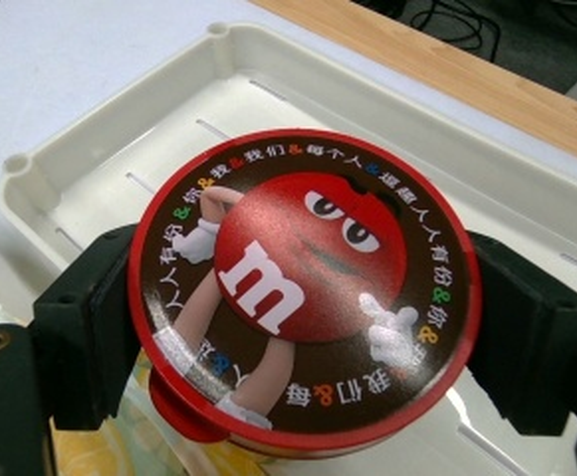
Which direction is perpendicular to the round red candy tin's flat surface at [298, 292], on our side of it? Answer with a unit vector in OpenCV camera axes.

(0.07, -0.49, -0.87)

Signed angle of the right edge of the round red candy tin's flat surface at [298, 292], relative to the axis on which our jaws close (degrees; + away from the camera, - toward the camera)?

0

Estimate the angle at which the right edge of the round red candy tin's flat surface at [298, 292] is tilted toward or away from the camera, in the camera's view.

6° away

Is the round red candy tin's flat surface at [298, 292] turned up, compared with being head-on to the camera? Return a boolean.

true

